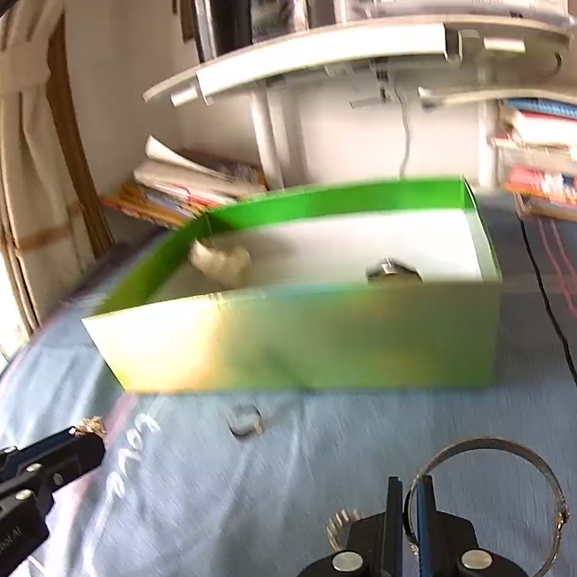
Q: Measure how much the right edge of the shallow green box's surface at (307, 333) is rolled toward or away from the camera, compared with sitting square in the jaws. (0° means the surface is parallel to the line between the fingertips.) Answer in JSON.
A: {"direction": "toward", "degrees": 2}
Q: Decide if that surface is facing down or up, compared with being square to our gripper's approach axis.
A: down
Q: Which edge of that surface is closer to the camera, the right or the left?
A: right
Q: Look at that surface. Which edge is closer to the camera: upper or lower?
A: upper
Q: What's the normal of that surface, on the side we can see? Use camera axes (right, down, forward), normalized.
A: (-0.28, 0.52, -0.81)
